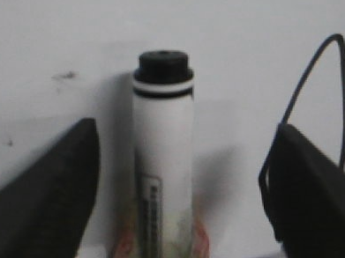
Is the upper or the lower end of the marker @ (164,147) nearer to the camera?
upper
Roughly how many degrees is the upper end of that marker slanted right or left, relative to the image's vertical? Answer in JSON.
{"direction": "none", "degrees": 0}
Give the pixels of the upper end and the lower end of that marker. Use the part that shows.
(163,50) and (164,257)
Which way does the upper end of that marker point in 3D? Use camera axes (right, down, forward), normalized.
(-0.01, -0.93, -0.38)
